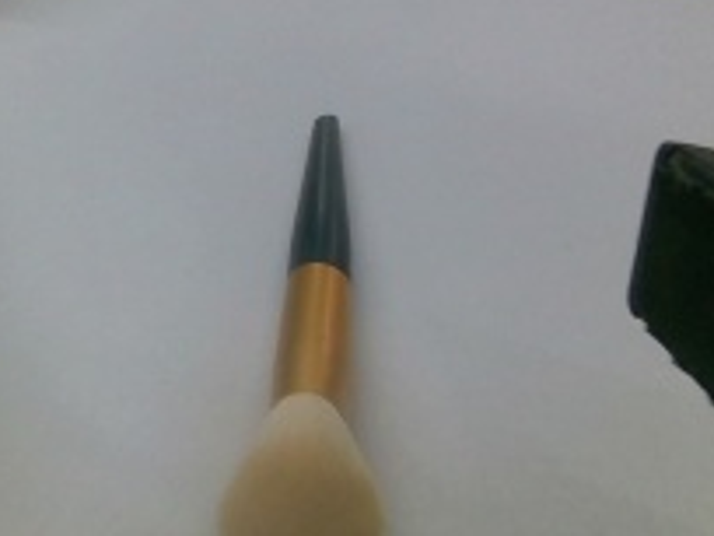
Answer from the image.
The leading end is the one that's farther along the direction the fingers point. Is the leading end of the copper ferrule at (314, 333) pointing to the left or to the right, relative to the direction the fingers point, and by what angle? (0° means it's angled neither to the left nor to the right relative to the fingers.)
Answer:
12 degrees to the right.
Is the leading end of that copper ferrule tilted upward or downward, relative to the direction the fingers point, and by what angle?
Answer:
12 degrees upward.
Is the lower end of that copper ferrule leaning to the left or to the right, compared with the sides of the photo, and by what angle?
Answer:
5 degrees to the left.
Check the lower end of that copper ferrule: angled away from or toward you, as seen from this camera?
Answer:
Toward me.
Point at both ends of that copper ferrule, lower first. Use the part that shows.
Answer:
(308, 405) and (320, 263)
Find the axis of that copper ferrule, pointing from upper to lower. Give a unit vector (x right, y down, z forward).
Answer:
[-0.02, 0.65, -0.76]
